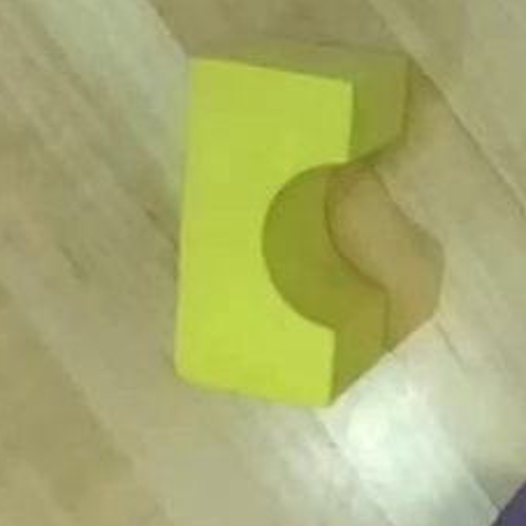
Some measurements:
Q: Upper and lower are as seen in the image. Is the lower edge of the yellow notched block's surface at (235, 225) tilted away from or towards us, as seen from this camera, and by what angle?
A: 14° away
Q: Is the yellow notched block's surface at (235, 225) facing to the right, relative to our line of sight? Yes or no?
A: No
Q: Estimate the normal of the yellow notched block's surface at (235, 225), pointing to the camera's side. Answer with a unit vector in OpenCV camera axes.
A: [-0.40, 0.24, -0.89]
